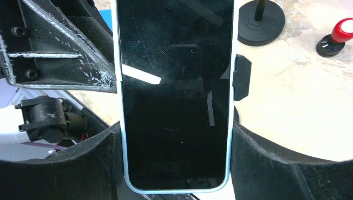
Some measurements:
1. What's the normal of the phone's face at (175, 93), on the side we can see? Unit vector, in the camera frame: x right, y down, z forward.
(-0.04, 0.16, -0.99)
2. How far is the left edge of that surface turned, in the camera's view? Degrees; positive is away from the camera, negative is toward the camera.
2
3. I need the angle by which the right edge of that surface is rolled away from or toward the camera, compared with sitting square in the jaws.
1 degree toward.
